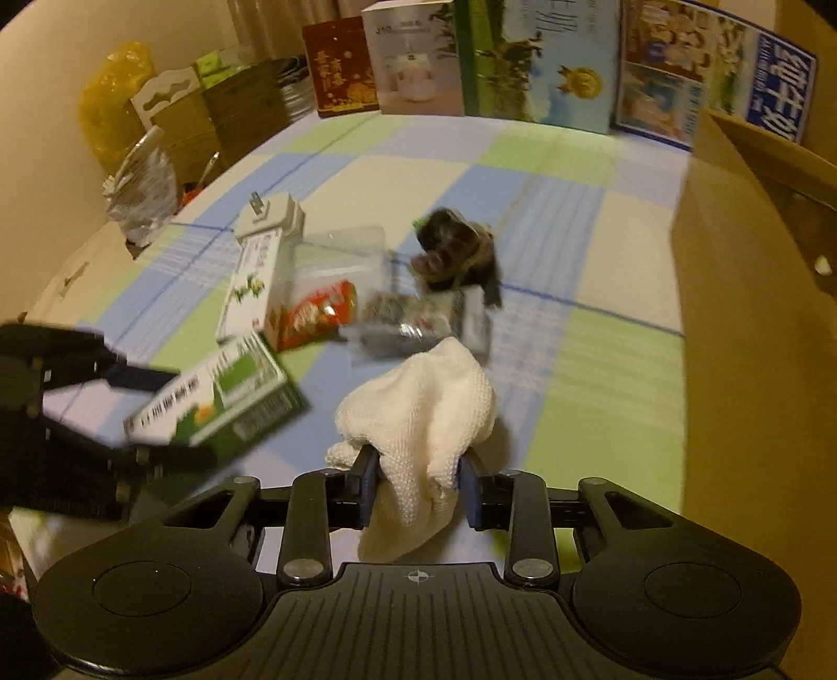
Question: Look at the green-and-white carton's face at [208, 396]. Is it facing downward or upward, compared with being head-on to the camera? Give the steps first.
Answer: Normal (right, down, forward): x=-0.06, y=-0.62, z=-0.78
Result: upward

